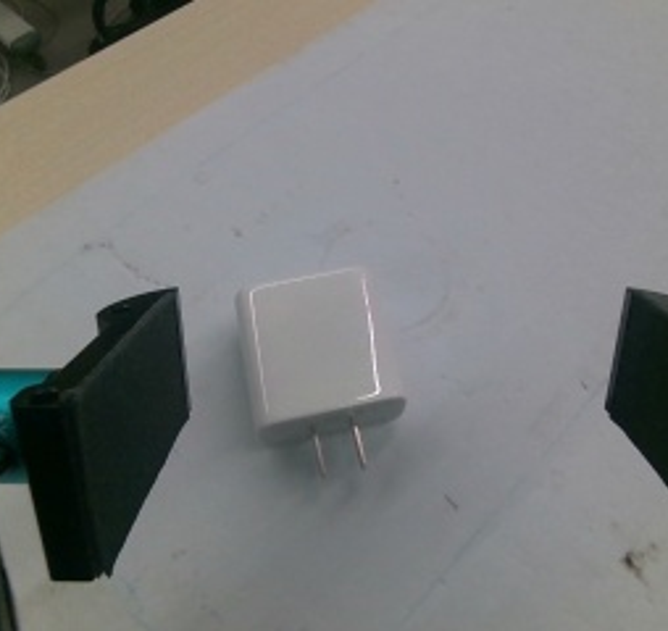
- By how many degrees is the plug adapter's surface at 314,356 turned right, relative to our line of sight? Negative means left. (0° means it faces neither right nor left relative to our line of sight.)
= -2
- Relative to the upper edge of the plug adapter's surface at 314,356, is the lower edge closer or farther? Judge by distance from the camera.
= closer
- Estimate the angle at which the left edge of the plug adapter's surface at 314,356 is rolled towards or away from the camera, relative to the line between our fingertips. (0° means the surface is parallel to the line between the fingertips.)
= 1 deg towards
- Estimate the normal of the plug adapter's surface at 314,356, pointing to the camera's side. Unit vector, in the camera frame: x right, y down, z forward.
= (0.00, -0.45, -0.89)
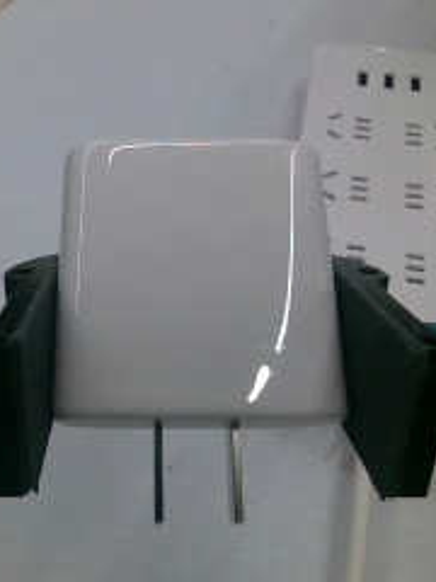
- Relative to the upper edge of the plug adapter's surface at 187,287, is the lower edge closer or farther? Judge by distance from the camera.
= closer
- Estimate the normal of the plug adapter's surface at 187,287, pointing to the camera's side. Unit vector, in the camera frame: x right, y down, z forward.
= (0.09, -0.29, -0.95)
